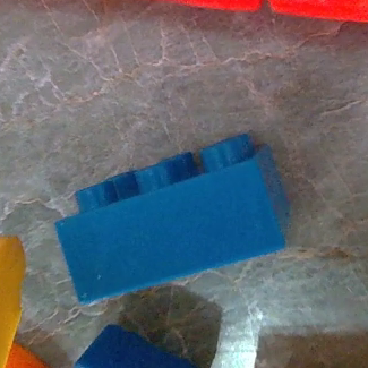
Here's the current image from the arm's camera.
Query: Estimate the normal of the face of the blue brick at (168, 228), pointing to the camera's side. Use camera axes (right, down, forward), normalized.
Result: (-0.25, 0.18, -0.95)
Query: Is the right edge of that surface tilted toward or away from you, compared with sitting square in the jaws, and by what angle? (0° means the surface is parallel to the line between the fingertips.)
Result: toward by 11°
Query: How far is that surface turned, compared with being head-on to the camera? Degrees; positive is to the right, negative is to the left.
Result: -17
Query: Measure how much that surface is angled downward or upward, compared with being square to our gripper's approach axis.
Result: up by 27°
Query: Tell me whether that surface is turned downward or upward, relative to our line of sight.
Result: down
